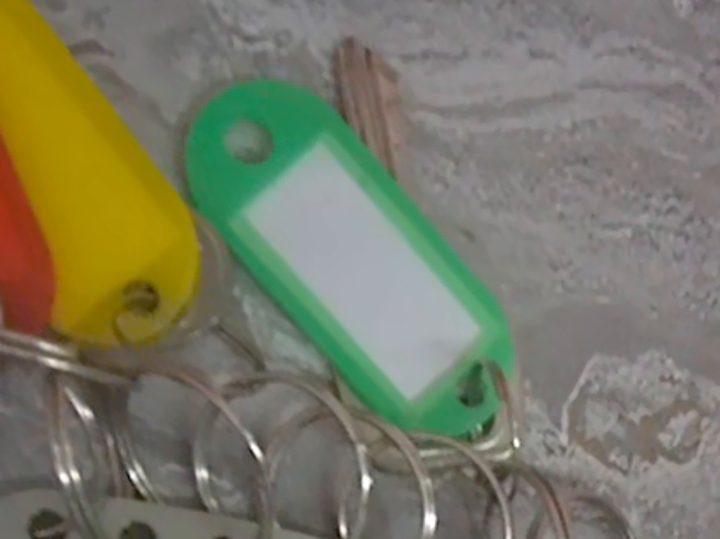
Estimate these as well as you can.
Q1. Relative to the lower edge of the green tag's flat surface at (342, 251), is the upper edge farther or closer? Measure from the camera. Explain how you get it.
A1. Normal (right, down, forward): [0.07, -0.38, -0.92]
Result: farther

